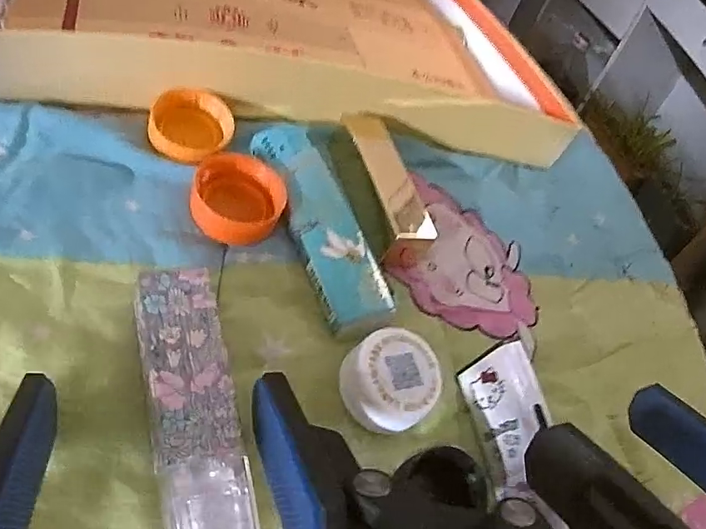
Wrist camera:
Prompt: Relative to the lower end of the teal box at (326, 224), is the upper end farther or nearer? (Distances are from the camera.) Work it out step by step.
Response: Ends: upper (279, 119); lower (367, 331)
Axis, lower to upper (right, down, forward): (-0.35, -0.84, 0.41)
Result: farther

